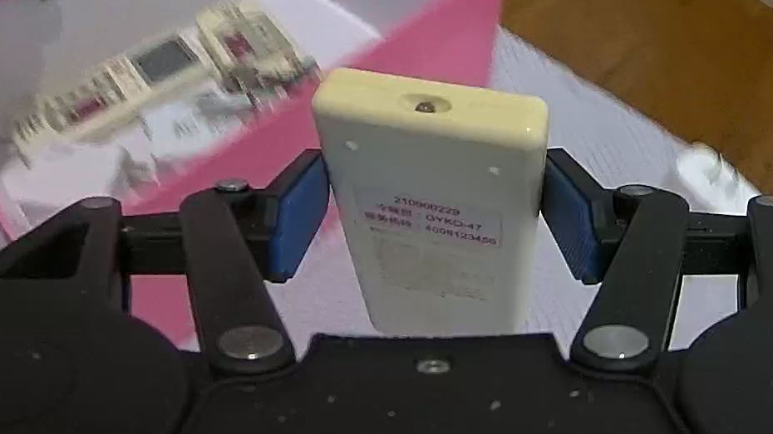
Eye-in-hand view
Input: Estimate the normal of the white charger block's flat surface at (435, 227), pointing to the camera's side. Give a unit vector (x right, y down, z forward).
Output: (-0.31, 0.70, -0.64)
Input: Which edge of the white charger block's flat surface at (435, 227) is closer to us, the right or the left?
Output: right
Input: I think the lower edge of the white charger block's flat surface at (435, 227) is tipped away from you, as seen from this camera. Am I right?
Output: yes
